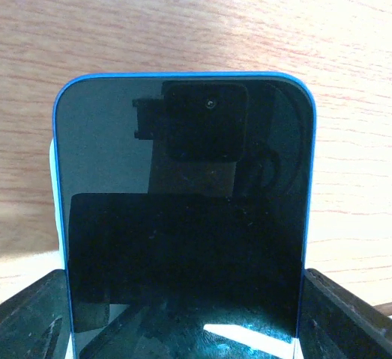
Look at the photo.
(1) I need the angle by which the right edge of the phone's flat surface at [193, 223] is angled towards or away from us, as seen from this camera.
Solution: 3° away from us.
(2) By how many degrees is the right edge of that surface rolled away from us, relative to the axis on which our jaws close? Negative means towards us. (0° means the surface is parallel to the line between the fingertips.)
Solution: 1
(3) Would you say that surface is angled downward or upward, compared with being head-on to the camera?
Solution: Downward.
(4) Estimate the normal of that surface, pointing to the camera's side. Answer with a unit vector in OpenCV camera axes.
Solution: [0.06, 0.10, -0.99]
